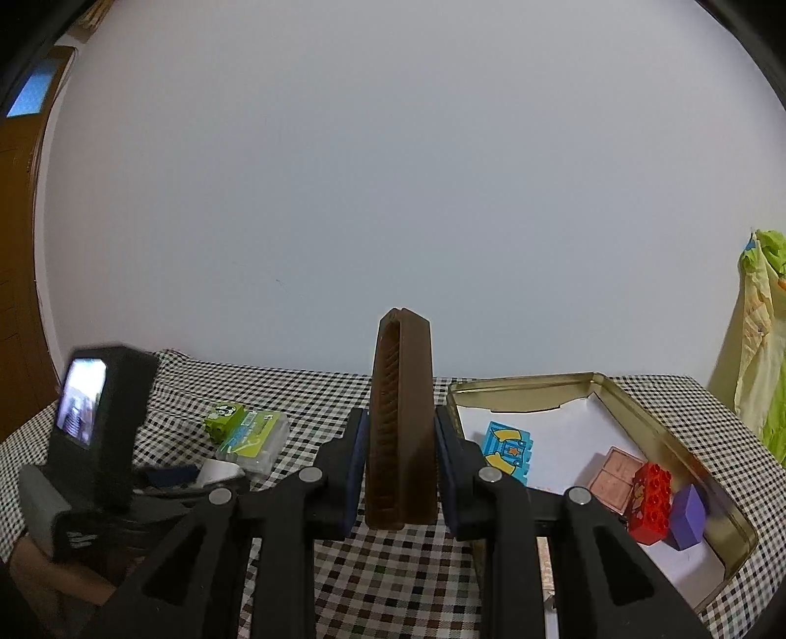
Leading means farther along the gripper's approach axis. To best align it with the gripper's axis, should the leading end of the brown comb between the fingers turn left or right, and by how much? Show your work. Ends: upper (403, 308); lower (400, 529)
Axis, lower to upper (right, down, forward): [0.03, -0.73, 0.69]
Fingers: [0.01, -0.20, 0.98]
Result: Turn it left by 1°.
